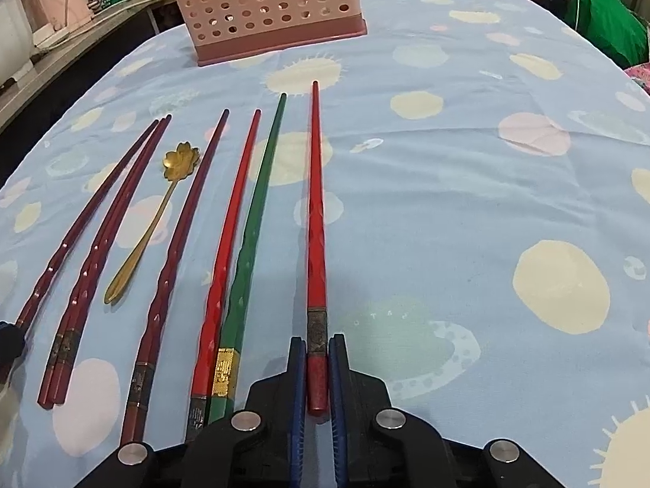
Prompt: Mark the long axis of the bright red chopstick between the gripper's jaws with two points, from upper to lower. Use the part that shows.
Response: (315, 81) and (317, 422)

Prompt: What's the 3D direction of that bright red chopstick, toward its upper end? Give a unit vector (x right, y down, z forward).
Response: x=-0.02, y=-0.73, z=0.68

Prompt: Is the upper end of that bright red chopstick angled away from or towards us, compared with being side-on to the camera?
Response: Away

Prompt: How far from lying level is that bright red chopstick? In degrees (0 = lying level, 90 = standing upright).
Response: 4 deg

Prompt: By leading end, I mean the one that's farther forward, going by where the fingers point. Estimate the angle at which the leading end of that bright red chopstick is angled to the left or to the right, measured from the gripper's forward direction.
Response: 1 deg left

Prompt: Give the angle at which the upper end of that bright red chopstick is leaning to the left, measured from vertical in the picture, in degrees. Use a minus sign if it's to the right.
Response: 0

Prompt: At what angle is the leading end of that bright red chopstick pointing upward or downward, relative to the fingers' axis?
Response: 35 deg up

